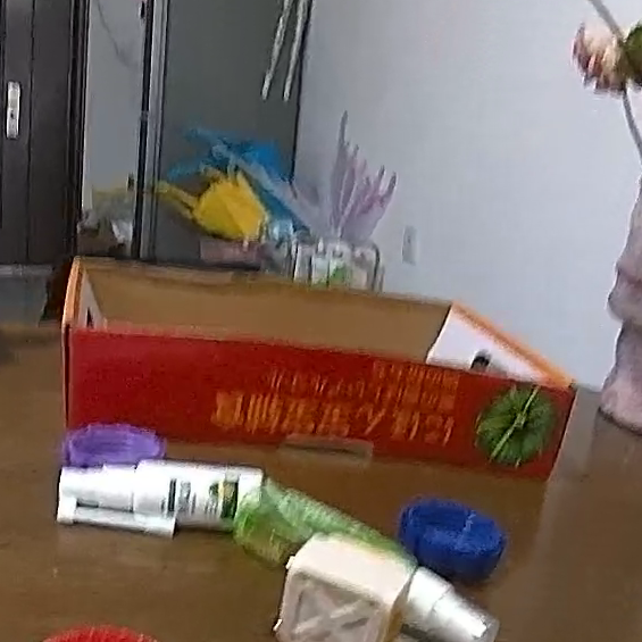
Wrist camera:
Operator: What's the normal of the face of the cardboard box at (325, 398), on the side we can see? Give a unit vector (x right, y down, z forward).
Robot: x=0.22, y=0.28, z=-0.93
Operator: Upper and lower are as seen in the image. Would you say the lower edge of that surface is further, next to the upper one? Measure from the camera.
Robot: Yes.
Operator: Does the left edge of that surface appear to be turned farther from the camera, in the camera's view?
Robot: No.
